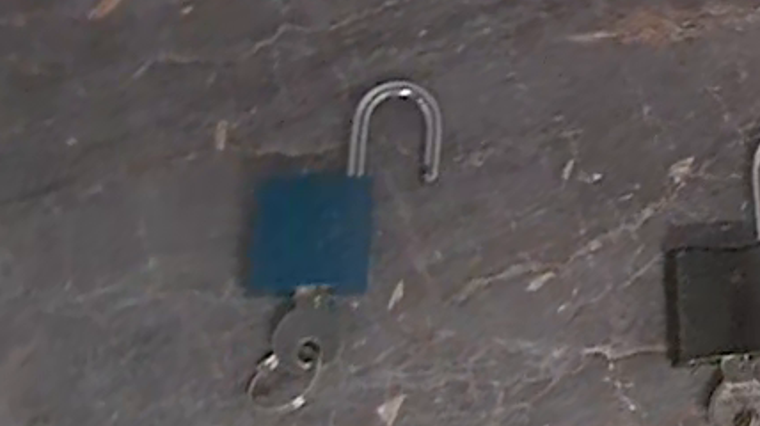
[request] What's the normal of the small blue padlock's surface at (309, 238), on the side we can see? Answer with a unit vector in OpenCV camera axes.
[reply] [0.09, -0.16, -0.98]
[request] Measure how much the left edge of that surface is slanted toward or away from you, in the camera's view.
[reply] 3° toward
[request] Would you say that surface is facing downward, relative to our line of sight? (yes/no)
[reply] no
